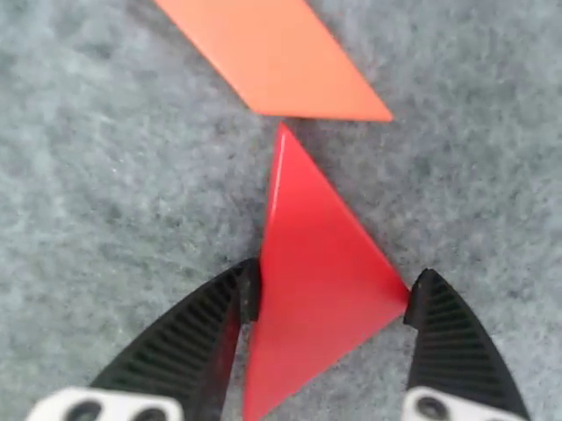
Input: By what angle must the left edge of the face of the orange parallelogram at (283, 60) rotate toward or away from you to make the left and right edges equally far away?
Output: Turn it away from me by 4°
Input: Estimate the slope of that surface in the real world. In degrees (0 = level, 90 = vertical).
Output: 4°
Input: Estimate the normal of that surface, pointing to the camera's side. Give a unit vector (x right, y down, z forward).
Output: (0.07, 0.37, -0.93)
